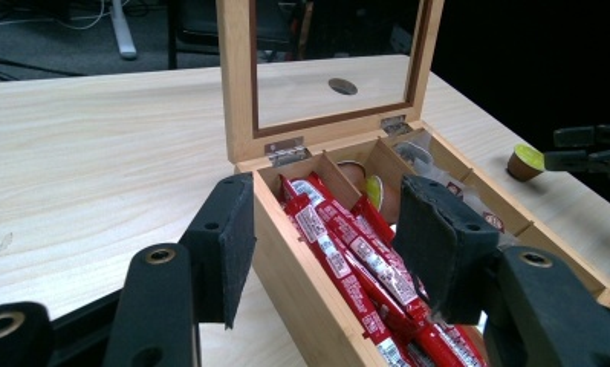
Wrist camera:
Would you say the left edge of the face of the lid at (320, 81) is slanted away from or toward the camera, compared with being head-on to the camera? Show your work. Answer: Normal (right, down, forward): x=0.59, y=0.48, z=-0.66
Result: toward
